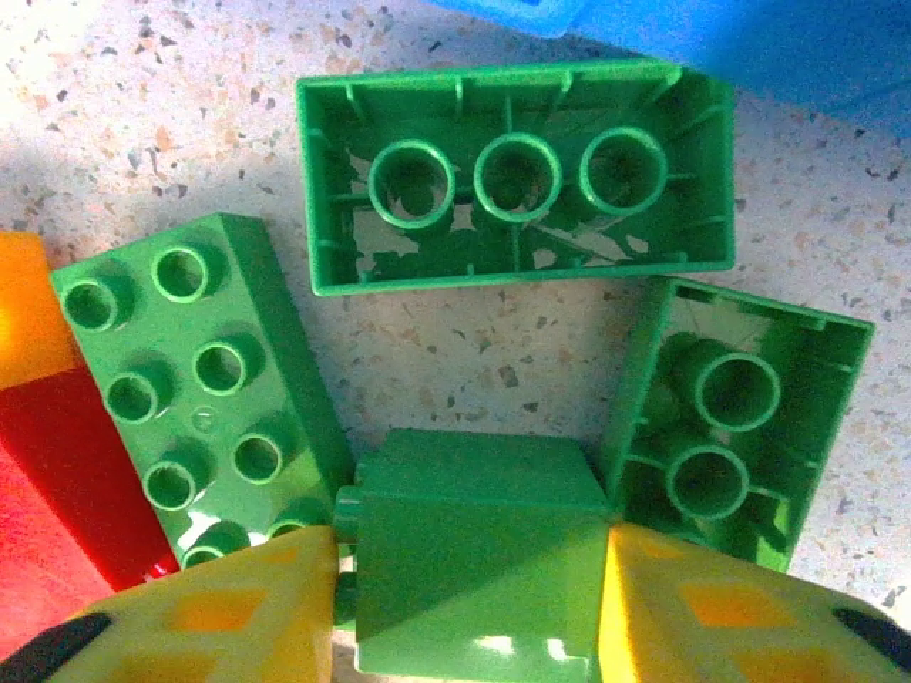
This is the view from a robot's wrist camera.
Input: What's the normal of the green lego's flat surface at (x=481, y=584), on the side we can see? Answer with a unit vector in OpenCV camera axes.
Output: (-0.04, 0.16, -0.99)
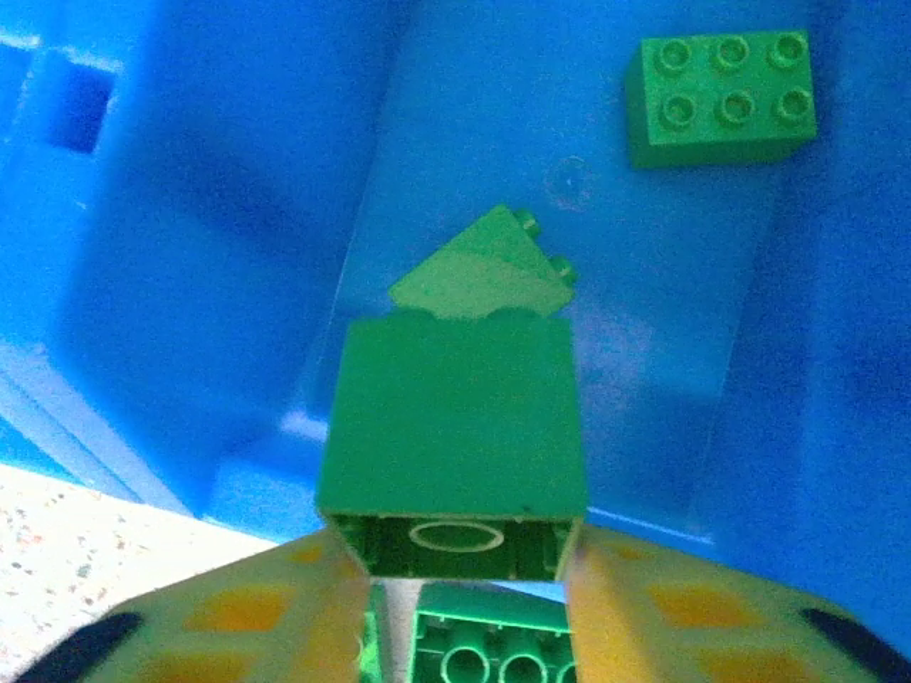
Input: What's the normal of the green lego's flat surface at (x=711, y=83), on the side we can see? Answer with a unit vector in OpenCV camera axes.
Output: (-0.03, -0.06, -1.00)
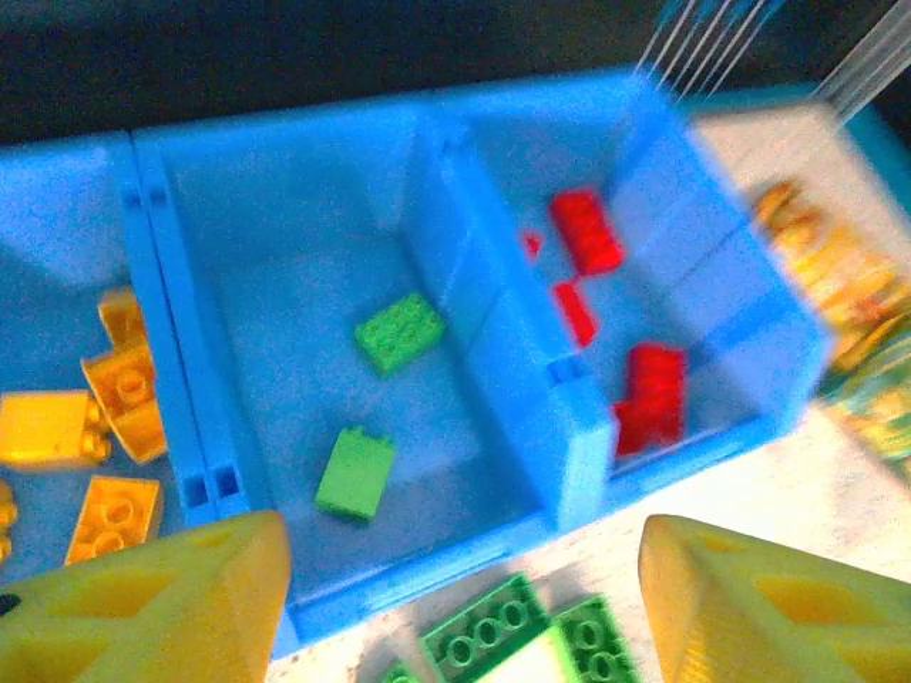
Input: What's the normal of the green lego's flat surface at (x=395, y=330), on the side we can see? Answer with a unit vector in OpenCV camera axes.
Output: (0.18, -0.45, -0.87)
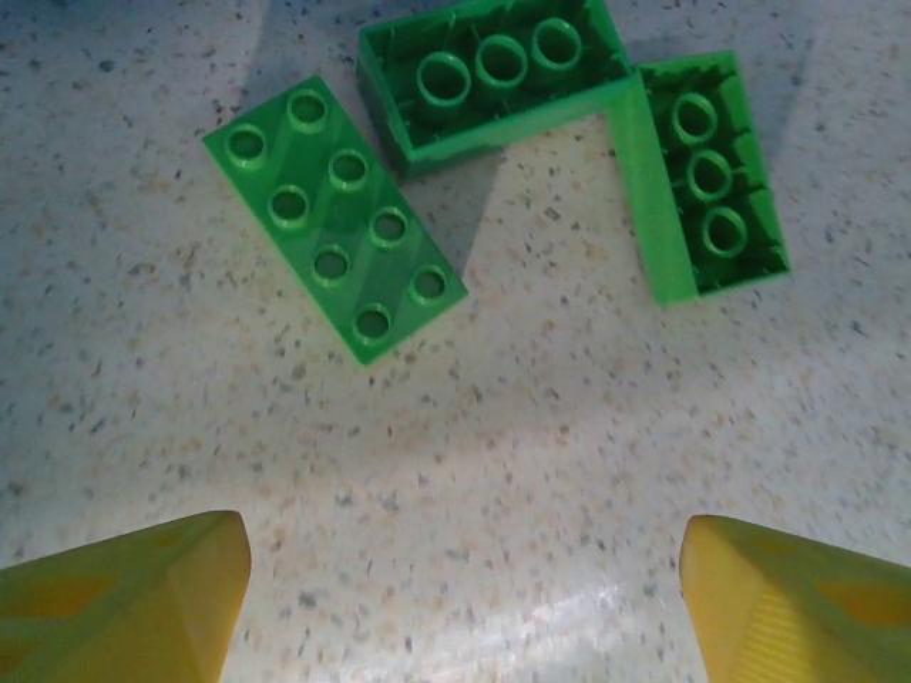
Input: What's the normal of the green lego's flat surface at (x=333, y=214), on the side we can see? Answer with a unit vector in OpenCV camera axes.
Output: (0.22, -0.05, -0.97)
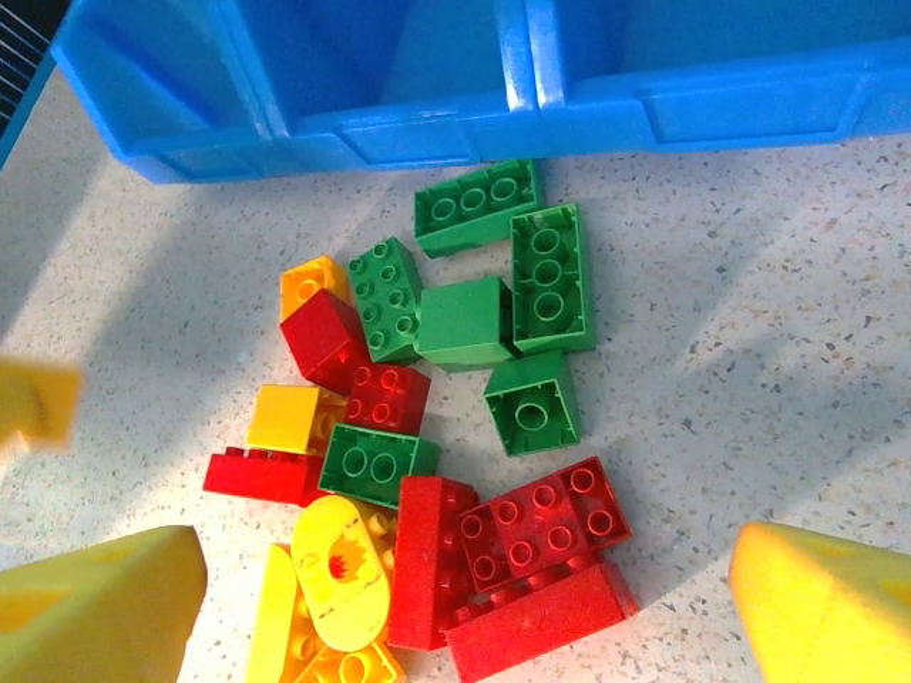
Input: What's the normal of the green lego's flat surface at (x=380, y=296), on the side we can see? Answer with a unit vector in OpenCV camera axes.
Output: (-0.43, -0.33, -0.84)
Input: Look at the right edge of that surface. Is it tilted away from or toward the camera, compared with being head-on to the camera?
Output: toward the camera
